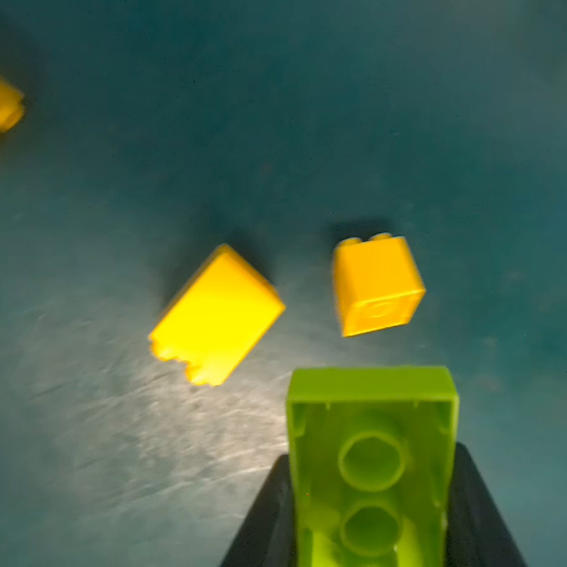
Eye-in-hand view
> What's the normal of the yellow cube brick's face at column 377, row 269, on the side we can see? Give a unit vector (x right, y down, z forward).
(0.06, -0.40, -0.91)
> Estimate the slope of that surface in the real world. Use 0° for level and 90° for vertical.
39°
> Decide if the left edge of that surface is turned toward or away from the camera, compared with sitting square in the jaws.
toward the camera
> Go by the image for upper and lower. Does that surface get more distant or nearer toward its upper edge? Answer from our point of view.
more distant
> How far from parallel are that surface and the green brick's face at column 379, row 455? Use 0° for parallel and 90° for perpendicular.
46°
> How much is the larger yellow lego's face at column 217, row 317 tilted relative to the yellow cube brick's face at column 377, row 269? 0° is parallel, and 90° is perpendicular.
36°
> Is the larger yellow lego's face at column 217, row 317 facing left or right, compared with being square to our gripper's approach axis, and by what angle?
right by 23°
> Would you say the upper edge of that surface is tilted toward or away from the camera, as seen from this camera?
toward the camera
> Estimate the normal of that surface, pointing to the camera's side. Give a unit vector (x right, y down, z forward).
(0.18, 0.20, -0.96)
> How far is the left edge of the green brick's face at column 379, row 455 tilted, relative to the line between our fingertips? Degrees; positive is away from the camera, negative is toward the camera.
1
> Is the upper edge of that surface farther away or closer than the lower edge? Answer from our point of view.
closer
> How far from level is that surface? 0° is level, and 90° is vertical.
20°
